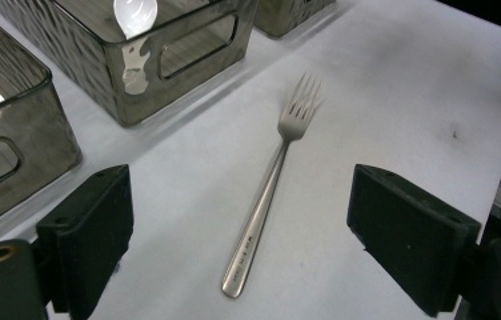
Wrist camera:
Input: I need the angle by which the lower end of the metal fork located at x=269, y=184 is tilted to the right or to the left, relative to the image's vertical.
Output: 20 degrees left.
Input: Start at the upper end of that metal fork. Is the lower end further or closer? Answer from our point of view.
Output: Closer.
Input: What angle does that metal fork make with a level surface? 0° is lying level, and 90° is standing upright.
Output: 0 degrees.
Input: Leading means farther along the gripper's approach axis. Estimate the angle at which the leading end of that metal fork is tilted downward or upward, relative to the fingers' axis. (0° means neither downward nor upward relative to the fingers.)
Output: 35 degrees up.
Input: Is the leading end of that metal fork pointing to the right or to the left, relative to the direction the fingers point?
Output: Right.
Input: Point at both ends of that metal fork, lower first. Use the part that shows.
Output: x=227, y=296 and x=310, y=74
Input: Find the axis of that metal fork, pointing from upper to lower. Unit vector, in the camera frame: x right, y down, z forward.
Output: (-0.33, 0.74, -0.58)
